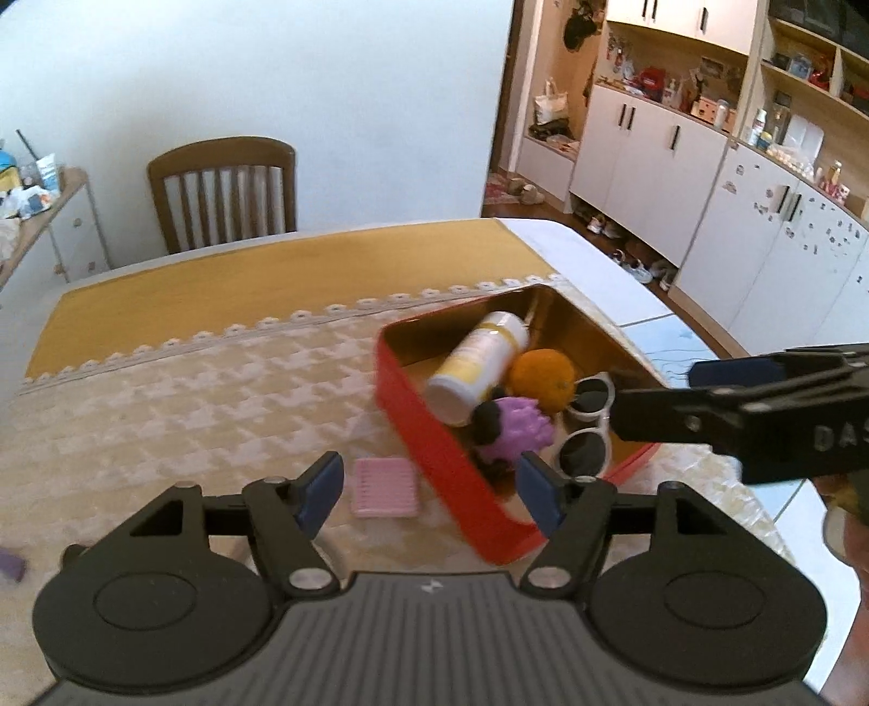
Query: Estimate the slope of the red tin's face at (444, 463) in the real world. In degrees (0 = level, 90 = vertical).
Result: 89 degrees
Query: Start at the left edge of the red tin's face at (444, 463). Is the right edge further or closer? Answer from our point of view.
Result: closer
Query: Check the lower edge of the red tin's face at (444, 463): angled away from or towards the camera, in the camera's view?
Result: away
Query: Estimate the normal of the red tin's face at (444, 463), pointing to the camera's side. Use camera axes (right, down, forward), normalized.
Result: x=-0.85, y=0.27, z=-0.45
